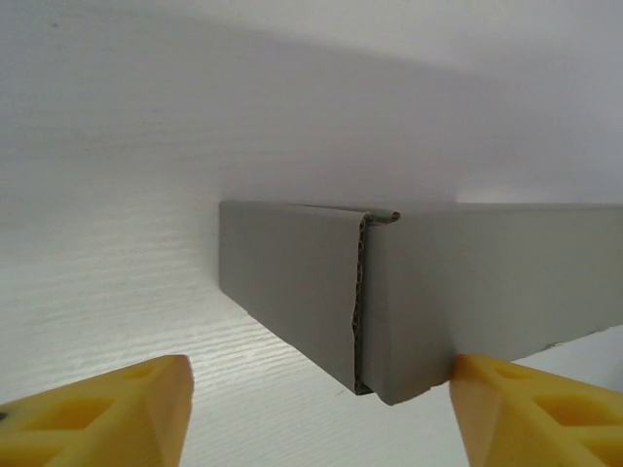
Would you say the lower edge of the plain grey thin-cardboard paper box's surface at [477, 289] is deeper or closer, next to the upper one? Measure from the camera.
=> Deeper
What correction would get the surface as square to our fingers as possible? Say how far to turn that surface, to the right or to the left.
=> Turn it to the left by 33°
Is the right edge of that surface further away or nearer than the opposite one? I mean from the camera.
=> Further away
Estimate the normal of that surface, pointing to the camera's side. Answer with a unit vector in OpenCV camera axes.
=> (0.51, 0.10, -0.86)
